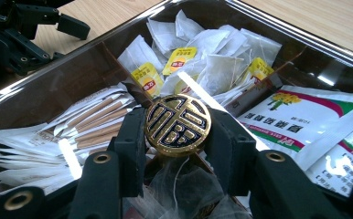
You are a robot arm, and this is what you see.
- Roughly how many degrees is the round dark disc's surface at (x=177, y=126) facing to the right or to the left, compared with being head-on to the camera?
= Left by 3 degrees
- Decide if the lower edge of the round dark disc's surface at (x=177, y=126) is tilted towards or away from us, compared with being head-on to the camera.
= Towards
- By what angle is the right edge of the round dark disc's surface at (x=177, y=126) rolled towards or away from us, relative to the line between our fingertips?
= Towards by 8 degrees
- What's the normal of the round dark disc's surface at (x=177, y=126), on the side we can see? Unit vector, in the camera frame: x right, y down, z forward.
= (-0.05, -0.55, -0.83)
